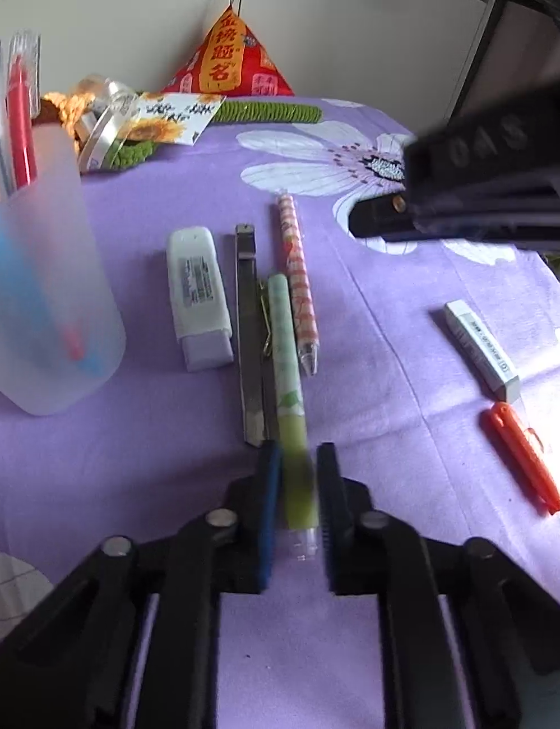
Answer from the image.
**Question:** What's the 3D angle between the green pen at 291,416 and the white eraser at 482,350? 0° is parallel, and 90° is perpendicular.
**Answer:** 18 degrees.

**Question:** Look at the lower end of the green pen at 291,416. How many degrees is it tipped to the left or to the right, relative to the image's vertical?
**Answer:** 6 degrees right.

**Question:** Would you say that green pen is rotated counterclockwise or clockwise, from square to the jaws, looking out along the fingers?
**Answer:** CCW.

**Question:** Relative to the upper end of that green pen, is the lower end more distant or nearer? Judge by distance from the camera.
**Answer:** Nearer.

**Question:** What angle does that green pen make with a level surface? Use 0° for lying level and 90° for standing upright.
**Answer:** 1 degree.

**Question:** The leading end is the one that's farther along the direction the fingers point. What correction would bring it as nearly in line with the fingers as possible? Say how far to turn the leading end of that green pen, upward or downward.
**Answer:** Turn it 47 degrees down.

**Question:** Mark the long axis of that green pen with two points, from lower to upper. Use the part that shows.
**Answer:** 307,558 and 277,274

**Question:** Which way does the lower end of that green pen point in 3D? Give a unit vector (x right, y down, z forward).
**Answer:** x=0.08, y=0.88, z=-0.48

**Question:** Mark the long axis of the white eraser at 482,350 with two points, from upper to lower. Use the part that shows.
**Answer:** 448,302 and 515,400

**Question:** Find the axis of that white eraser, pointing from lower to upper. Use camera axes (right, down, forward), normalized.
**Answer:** x=-0.39, y=-0.81, z=0.44

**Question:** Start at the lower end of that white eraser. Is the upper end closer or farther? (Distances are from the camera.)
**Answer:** Farther.

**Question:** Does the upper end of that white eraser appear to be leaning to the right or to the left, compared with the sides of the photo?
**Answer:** Left.

